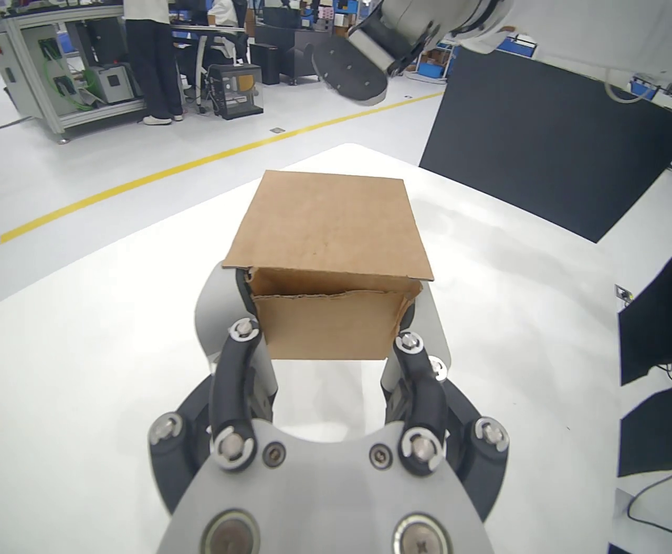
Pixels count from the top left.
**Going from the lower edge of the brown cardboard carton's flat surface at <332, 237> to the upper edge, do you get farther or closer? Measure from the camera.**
Farther.

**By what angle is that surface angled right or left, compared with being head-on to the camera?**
8 degrees right.

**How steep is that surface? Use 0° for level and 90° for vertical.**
1 degree.

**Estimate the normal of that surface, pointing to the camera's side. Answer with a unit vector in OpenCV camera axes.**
(0.10, -0.67, -0.74)

